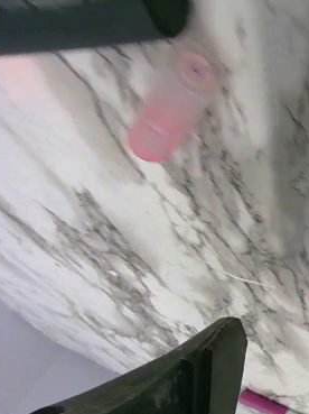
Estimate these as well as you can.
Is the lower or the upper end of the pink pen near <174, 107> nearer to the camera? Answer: Upper.
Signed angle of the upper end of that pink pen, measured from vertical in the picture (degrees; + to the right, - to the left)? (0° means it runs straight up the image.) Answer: 32
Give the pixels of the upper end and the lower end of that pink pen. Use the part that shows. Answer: <206, 55> and <141, 159>
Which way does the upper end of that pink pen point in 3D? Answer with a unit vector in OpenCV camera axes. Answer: [0.29, -0.37, -0.88]
